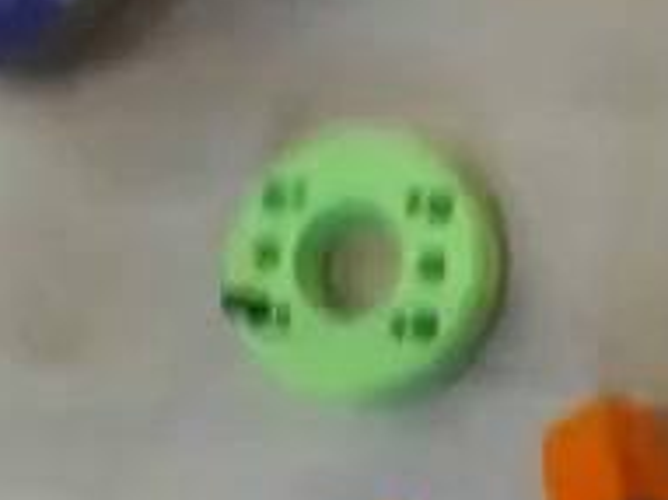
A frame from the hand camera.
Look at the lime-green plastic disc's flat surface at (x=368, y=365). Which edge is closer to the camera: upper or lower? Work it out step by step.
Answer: Normal (right, down, forward): [-0.48, -0.21, -0.85]
Result: the lower edge
